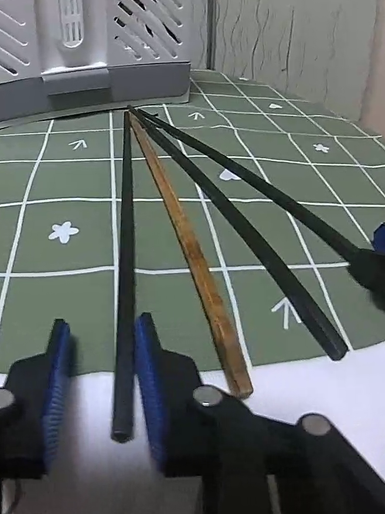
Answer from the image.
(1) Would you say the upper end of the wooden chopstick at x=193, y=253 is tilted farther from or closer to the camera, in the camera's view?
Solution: Farther.
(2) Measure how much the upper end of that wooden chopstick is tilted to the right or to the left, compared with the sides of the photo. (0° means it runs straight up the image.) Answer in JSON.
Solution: {"direction": "left", "degrees": 22}
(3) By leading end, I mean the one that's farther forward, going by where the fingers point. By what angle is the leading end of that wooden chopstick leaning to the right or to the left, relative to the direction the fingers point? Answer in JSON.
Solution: {"direction": "left", "degrees": 6}
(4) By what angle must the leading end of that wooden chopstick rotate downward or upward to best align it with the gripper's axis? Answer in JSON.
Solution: {"turn": "down", "degrees": 26}
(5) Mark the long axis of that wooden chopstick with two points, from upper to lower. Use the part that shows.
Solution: x=130, y=112 and x=246, y=397
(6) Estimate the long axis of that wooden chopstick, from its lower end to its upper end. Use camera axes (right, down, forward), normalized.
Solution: [-0.28, -0.68, 0.68]
